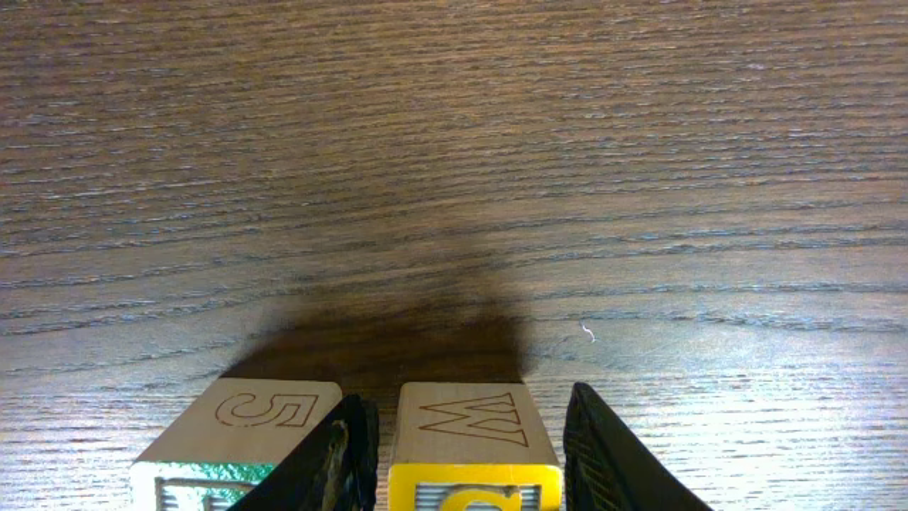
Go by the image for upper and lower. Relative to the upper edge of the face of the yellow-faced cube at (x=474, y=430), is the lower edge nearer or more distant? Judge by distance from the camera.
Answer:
nearer
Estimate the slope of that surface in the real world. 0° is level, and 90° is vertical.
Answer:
90°
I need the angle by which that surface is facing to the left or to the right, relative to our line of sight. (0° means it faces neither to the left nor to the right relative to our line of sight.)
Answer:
4° right
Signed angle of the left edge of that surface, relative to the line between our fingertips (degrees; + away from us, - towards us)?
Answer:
-1
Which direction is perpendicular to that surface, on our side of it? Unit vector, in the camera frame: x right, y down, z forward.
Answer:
x=0.03, y=-0.98, z=-0.19
